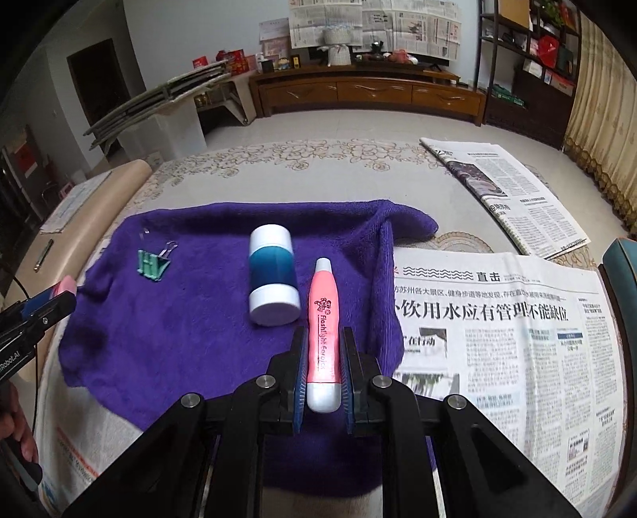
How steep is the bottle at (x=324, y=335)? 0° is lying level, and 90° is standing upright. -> 1 degree
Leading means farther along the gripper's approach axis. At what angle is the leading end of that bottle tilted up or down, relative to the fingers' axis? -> up by 40 degrees
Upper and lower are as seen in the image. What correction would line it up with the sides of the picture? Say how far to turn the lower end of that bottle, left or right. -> 0 degrees
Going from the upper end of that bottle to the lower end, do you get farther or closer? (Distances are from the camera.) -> closer
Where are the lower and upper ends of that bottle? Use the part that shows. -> (x=324, y=413) and (x=323, y=257)
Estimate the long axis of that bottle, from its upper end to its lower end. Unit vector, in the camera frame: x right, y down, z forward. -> [-0.01, 0.78, -0.62]
